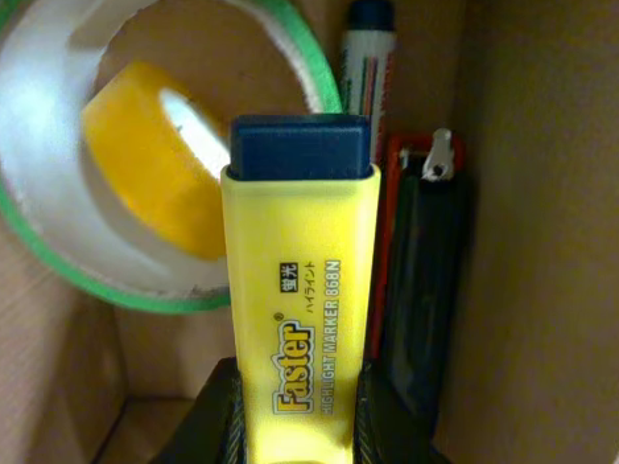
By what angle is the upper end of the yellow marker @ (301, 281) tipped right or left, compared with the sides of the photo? 0 deg
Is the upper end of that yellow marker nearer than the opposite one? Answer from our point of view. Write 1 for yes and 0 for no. 1
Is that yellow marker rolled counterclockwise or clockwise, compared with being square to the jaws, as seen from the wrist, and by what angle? 1 deg counterclockwise
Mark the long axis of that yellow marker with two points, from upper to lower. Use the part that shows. (299, 115) and (302, 463)
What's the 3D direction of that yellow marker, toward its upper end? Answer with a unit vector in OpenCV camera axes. [0.00, -0.92, -0.38]
